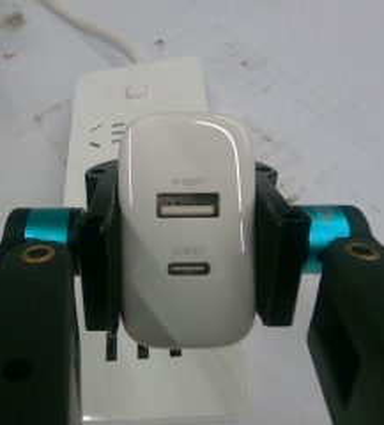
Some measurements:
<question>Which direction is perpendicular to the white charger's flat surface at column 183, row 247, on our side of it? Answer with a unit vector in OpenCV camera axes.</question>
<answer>(0.07, 0.01, -1.00)</answer>
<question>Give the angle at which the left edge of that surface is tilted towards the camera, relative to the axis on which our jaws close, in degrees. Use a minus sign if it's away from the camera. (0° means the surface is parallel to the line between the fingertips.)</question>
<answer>-3</answer>
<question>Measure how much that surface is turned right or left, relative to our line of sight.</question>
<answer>Right by 2 deg</answer>
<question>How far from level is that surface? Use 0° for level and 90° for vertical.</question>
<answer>32 deg</answer>
